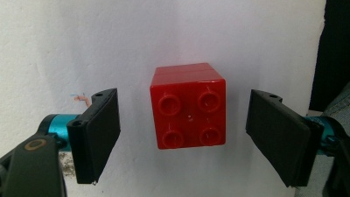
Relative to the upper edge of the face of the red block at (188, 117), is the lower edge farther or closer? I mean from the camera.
farther

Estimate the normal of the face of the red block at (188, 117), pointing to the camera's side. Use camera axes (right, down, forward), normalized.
(0.06, 0.31, -0.95)

